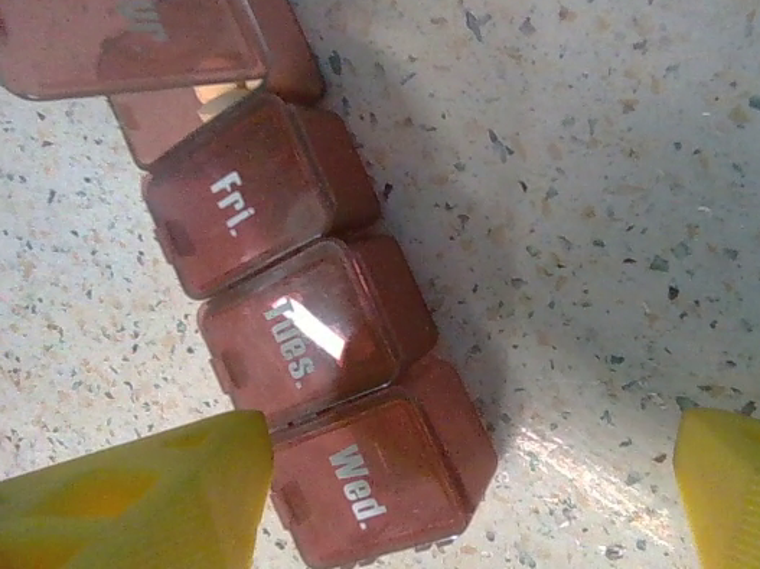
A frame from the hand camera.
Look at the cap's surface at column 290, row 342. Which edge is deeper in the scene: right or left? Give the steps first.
Normal (right, down, forward): [-0.46, 0.18, -0.87]
Result: the left edge
